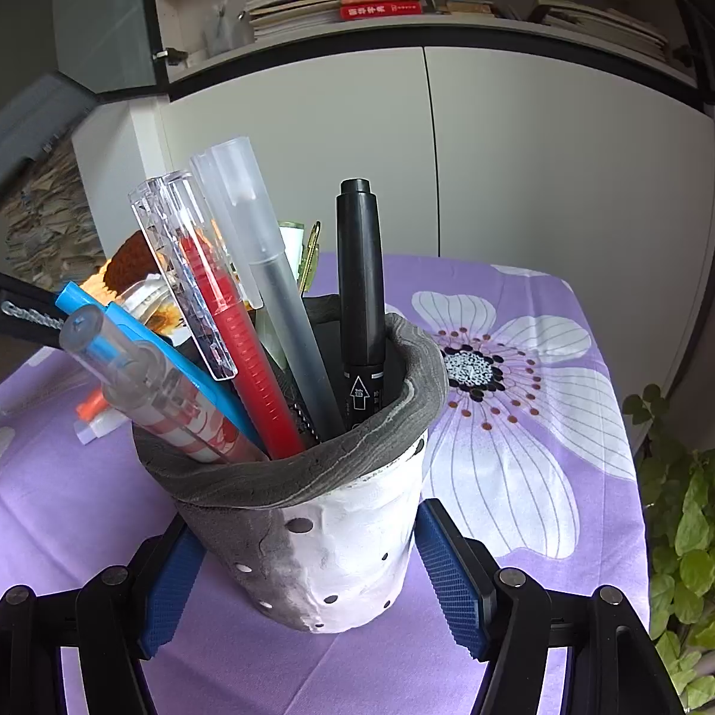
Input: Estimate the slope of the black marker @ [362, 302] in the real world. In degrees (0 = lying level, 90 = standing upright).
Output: 67 degrees
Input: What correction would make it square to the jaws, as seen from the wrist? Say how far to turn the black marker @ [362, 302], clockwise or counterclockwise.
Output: turn it 3 degrees clockwise
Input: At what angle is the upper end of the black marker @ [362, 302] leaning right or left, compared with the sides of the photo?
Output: 2 degrees left
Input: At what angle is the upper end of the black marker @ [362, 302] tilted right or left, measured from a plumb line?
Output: 2 degrees right
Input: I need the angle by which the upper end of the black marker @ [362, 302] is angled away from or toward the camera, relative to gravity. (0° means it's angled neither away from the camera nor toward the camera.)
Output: 23 degrees away
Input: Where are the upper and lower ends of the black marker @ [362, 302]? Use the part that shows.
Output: [356, 178] and [365, 428]
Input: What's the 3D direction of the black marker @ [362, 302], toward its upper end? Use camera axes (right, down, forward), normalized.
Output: x=-0.02, y=-0.98, z=-0.20
